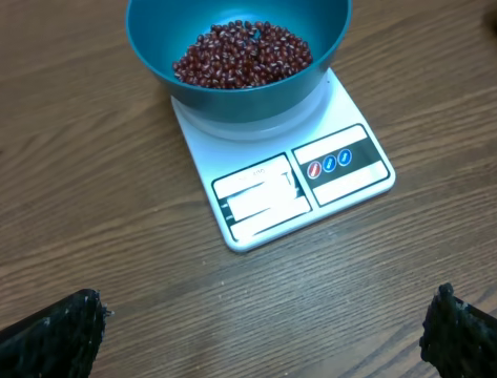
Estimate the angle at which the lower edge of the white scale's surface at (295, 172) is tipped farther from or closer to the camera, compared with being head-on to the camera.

Closer by 21 degrees

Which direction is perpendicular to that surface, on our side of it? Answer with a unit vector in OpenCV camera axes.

x=-0.06, y=-0.32, z=-0.95

